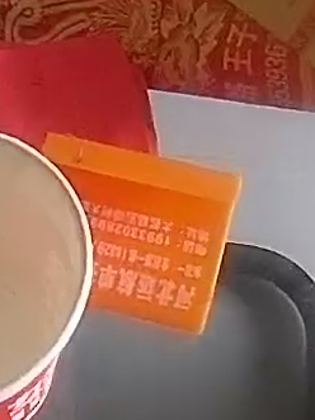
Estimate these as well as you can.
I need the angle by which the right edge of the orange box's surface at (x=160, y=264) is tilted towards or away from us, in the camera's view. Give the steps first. Normal (right, down, forward): [0.00, 0.06, -1.00]
Result: 0°
